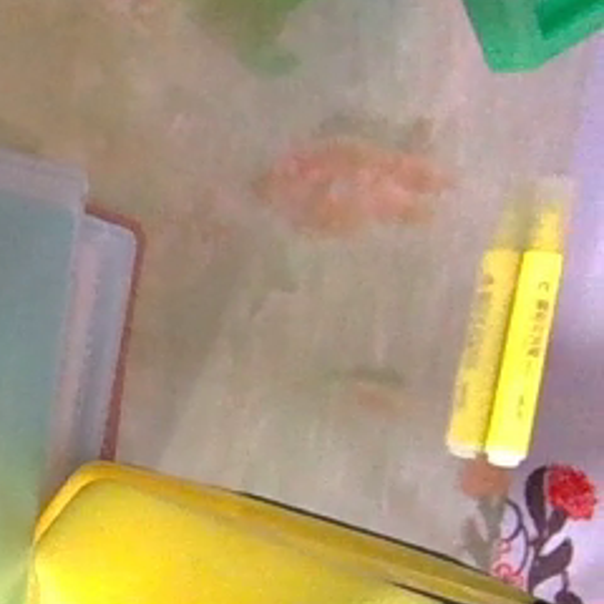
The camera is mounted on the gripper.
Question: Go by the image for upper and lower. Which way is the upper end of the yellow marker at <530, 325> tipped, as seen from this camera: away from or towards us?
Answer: away from us

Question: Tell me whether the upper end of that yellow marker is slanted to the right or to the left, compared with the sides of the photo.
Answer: to the right

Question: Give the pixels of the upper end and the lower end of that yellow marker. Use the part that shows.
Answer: <558, 179> and <502, 467>

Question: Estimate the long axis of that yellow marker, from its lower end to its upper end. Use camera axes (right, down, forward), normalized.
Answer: x=0.19, y=-0.96, z=0.22

